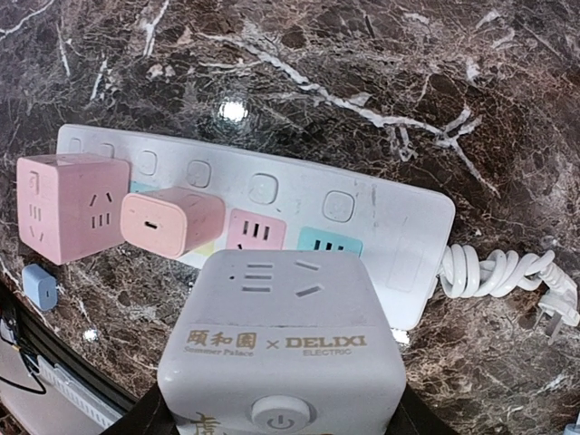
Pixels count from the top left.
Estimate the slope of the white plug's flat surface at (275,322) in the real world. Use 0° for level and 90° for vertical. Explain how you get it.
Normal (right, down, forward): (0.01, -0.94, -0.34)
Up: (-0.26, 0.16, -0.95)
Result: 80°
